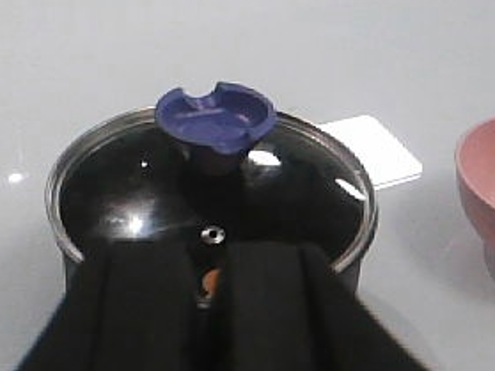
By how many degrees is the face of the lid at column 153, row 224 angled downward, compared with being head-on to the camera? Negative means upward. -54
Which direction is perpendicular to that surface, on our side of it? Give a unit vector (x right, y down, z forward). [-0.04, -0.83, -0.56]
